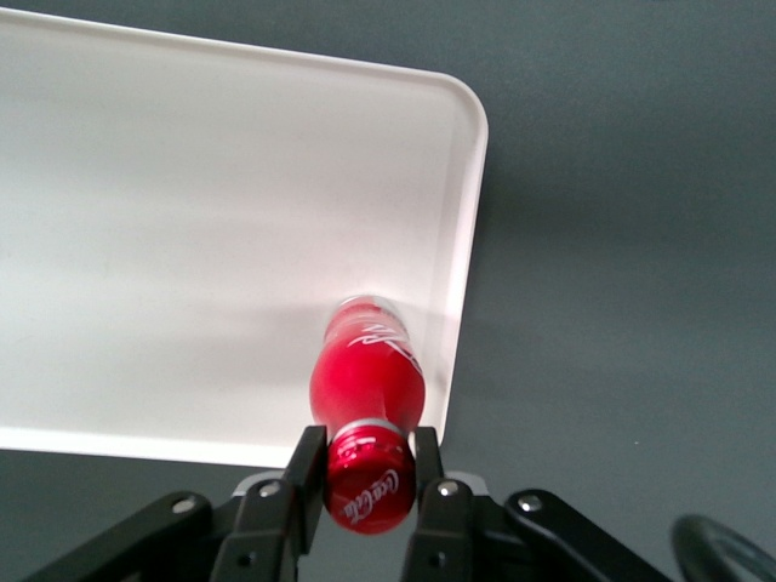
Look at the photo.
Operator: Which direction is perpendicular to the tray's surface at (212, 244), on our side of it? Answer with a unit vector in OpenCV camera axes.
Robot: (0.08, 0.18, -0.98)
